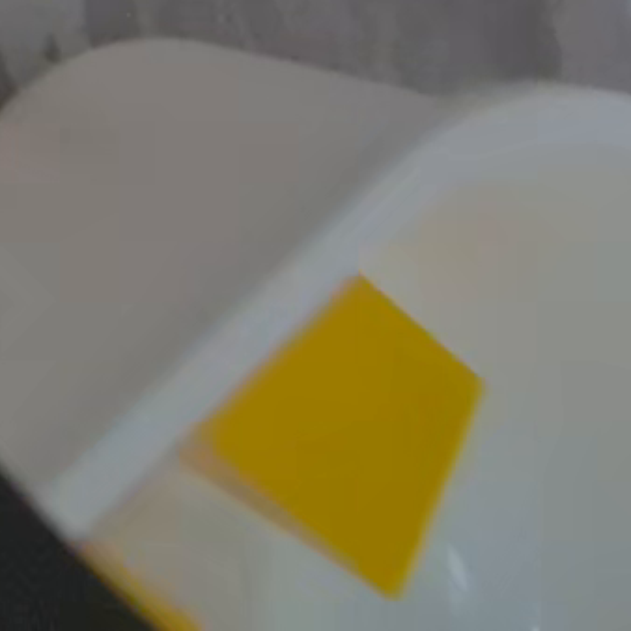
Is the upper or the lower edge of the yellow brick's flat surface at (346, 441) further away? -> The lower edge
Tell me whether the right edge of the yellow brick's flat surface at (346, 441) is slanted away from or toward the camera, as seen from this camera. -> Away
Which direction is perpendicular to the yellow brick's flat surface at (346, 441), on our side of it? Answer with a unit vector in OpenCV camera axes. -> (0.72, 0.31, -0.62)
